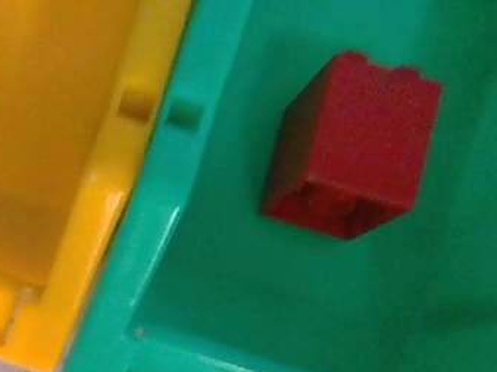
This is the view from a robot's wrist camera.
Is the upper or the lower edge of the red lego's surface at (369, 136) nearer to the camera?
Lower.
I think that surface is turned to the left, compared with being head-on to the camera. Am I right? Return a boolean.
False
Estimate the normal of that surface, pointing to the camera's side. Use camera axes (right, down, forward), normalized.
[0.34, -0.30, -0.89]
